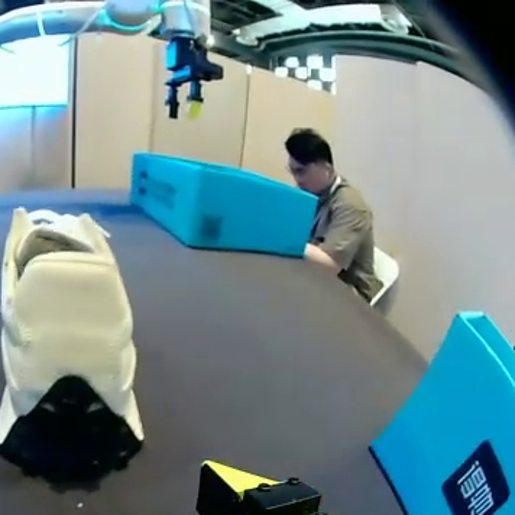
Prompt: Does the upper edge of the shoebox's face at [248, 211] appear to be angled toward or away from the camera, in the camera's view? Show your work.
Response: Normal (right, down, forward): (0.58, 0.41, -0.70)
Result: Toward.

